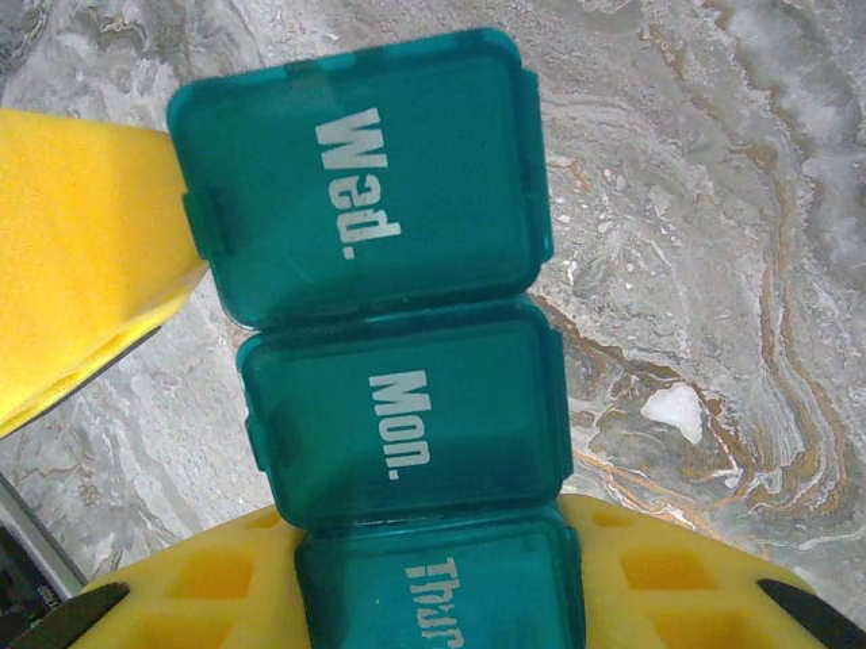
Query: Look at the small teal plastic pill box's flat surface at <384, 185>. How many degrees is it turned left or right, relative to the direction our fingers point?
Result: left by 3°
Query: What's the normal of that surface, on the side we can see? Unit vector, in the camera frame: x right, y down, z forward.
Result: [-0.06, 0.27, -0.96]
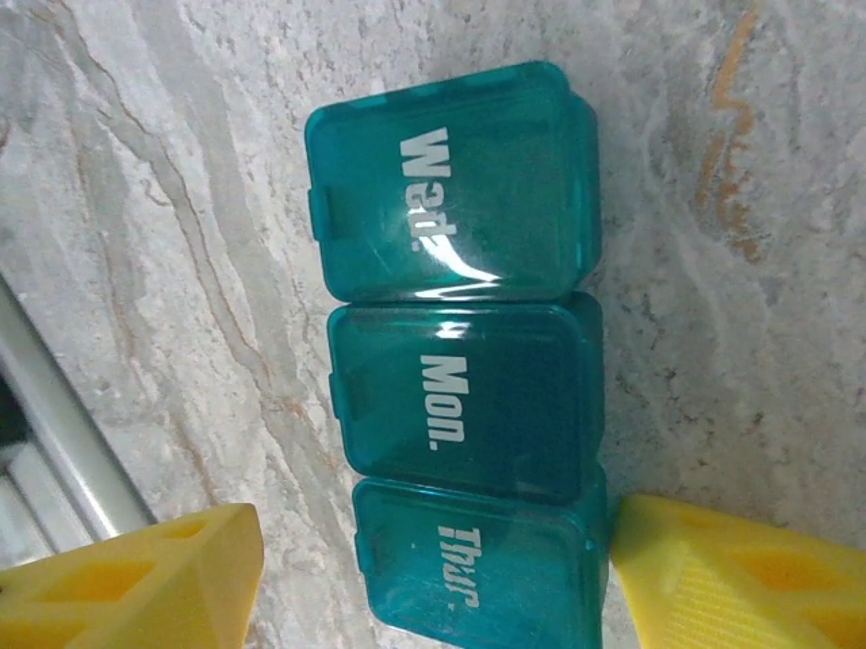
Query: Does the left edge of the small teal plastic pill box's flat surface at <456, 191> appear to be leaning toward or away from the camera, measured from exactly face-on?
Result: away
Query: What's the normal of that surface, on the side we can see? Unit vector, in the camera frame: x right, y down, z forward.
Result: [-0.41, 0.22, -0.89]
